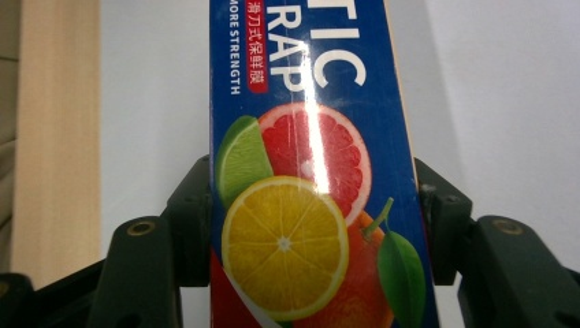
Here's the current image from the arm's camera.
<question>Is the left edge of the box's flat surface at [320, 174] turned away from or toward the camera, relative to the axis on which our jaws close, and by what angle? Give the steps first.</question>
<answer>Normal (right, down, forward): [0.01, -0.25, -0.97]
Line between the fingertips: [1.00, 0.01, 0.01]
Result: 0°</answer>
